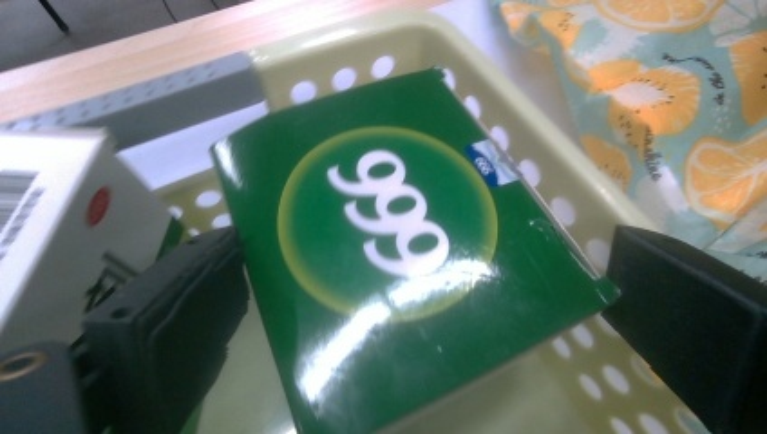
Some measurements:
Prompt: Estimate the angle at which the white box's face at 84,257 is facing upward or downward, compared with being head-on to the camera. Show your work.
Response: Normal (right, down, forward): x=1.00, y=0.02, z=-0.06
Result: Down by 4°.

